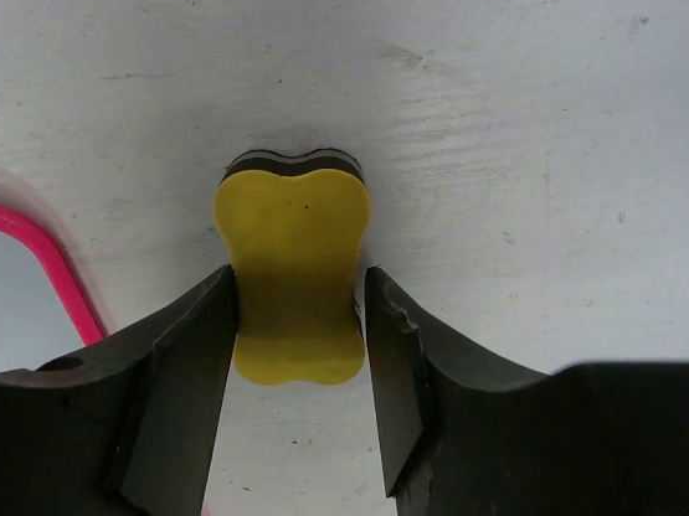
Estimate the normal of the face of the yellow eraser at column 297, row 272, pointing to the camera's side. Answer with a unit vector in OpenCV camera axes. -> [0.06, 0.49, -0.87]
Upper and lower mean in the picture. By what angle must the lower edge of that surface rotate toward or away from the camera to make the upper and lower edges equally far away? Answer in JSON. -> {"turn": "toward", "degrees": 31}
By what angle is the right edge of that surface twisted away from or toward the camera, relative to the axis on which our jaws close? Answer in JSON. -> {"direction": "away", "degrees": 1}
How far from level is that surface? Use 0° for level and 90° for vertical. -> 2 degrees
